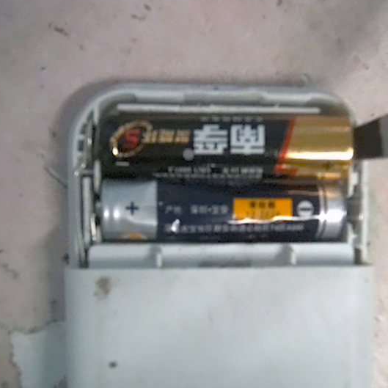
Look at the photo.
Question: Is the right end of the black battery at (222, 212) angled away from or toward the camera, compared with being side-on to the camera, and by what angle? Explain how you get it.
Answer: Ends: right (347, 214); left (98, 210)
Axis, left to right (right, down, forward): [1.00, 0.02, 0.06]
Result: Away by 7°.

